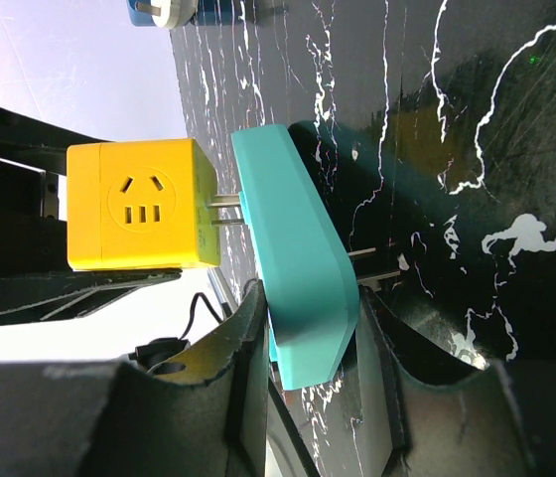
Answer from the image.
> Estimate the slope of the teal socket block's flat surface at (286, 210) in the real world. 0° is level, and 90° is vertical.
82°
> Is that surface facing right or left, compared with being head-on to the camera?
left
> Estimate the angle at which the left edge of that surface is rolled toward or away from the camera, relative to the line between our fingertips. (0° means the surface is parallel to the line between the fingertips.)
away by 3°
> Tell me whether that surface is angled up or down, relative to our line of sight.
up
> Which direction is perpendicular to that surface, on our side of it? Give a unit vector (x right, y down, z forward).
[-0.13, -0.75, -0.65]
